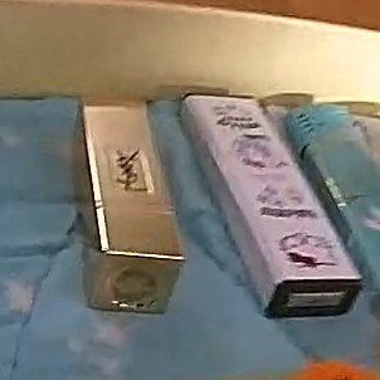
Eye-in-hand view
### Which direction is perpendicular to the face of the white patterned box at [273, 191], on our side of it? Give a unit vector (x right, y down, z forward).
(0.25, -0.77, -0.59)

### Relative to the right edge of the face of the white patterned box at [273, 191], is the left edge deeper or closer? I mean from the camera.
Closer.

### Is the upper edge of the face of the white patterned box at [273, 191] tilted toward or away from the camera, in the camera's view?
Away from the camera.

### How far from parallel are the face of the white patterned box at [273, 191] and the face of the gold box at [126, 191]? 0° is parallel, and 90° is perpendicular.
1 degree.

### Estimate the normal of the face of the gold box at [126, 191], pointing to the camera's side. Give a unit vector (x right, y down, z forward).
(0.26, -0.76, -0.60)

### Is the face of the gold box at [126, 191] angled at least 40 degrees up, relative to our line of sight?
Yes.

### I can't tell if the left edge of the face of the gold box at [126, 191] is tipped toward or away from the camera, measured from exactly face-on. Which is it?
Toward the camera.

